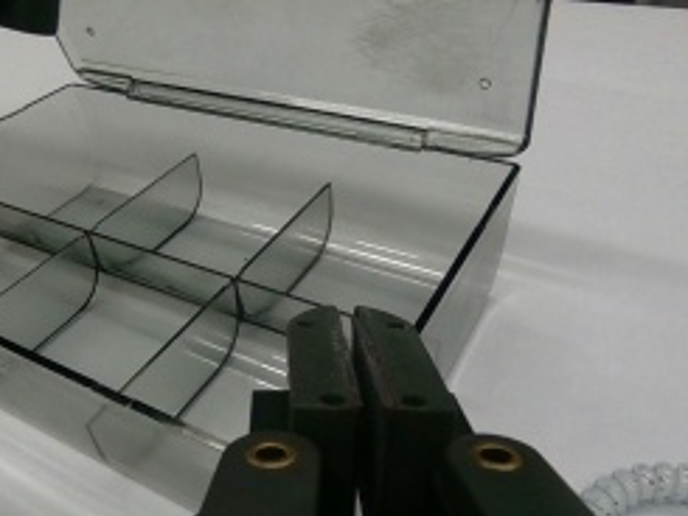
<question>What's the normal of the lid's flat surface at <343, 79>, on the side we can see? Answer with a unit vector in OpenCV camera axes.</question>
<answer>x=-0.42, y=0.60, z=-0.68</answer>
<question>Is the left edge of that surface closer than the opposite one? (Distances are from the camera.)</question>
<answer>No</answer>
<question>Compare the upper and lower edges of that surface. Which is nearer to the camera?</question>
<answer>The upper edge</answer>
